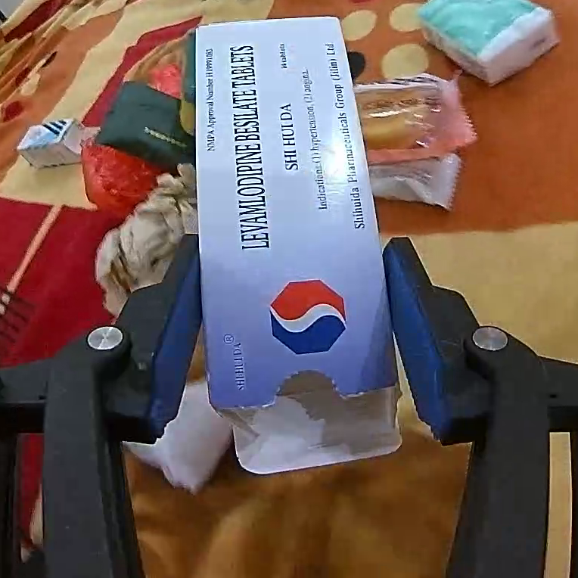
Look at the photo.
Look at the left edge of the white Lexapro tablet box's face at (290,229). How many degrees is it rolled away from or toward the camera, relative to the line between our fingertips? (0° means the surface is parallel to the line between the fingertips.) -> 2° toward the camera
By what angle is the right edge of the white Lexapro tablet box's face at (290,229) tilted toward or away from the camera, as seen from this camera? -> 2° away from the camera
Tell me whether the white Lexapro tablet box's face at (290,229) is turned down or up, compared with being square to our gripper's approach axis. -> Up
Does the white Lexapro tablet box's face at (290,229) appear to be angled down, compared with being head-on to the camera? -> Nope
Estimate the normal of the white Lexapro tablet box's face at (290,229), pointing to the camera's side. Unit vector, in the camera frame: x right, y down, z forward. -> (0.04, -0.14, -0.99)
